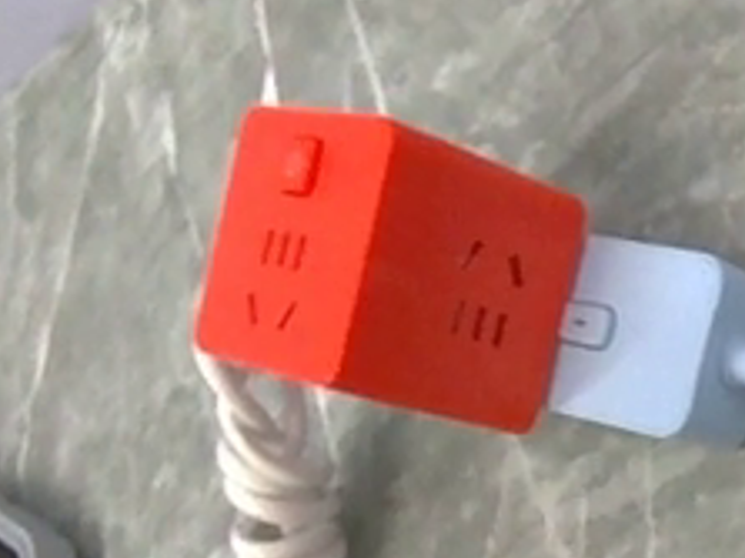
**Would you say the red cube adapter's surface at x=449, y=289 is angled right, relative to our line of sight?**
yes

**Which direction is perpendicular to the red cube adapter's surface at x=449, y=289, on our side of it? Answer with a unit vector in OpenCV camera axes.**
[0.54, 0.12, -0.83]

